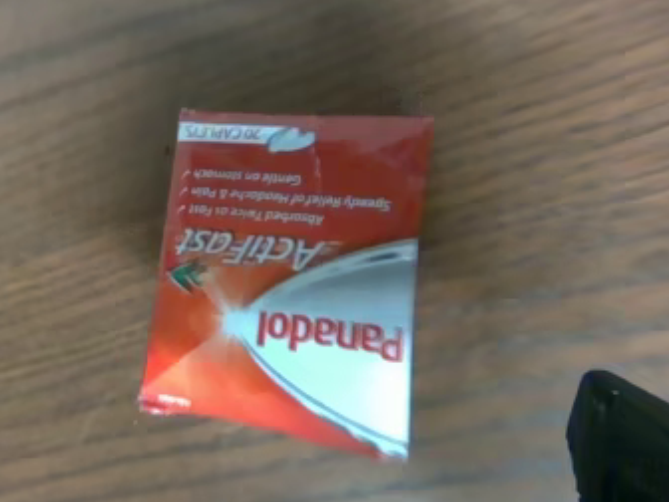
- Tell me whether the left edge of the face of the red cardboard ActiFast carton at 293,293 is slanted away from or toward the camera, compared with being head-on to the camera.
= away
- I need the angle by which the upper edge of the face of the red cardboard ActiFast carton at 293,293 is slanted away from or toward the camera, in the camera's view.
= 1 degree away
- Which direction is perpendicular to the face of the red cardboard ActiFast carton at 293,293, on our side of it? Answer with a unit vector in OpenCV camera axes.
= [-0.13, -0.08, -0.99]
